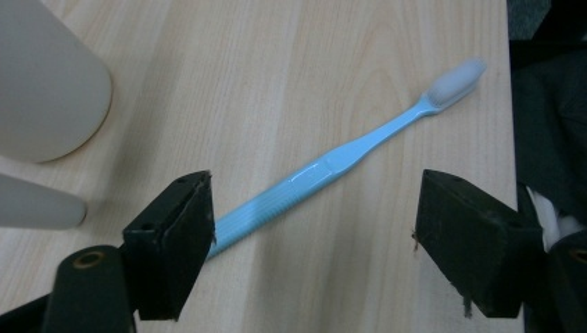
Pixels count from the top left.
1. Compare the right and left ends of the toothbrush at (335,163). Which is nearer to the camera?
The left end.
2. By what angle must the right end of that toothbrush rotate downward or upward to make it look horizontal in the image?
Turn it downward by 32 degrees.
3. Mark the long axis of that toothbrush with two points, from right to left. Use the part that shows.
(488,68) and (200,247)
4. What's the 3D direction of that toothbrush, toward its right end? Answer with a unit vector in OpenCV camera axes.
x=0.85, y=-0.52, z=0.08
